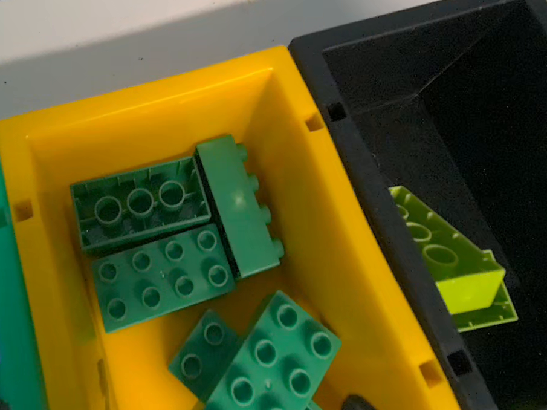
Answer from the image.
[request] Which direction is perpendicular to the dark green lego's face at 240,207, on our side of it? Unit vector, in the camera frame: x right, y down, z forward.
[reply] x=0.26, y=-0.26, z=-0.93
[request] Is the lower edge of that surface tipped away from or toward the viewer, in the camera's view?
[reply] Toward.
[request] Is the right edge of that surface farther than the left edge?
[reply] Yep.
